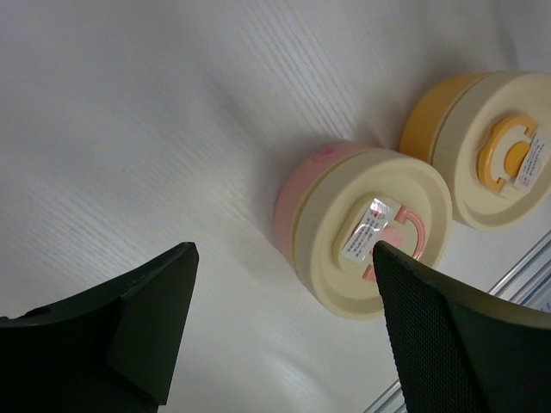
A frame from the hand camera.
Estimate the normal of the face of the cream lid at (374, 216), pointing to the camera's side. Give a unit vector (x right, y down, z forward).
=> [0.39, 0.31, -0.87]
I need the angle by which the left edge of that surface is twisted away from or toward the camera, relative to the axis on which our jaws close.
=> Toward the camera by 24 deg
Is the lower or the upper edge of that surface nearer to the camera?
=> The upper edge
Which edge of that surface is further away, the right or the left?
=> The right edge
